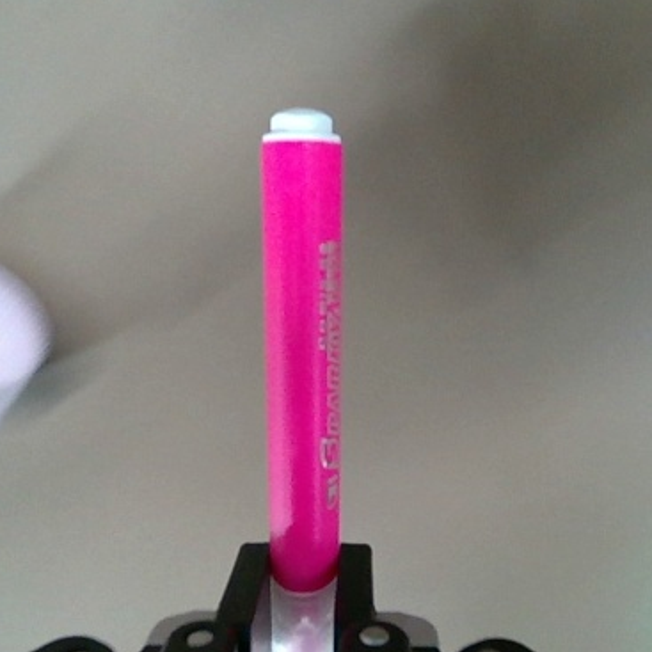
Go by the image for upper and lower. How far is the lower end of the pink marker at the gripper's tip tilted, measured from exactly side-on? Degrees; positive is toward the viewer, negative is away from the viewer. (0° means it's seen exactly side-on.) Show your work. Ends: lower [307, 590]; upper [296, 109]
Axis, upper to lower (right, down, forward): (0.01, 0.97, 0.26)
Result: -19
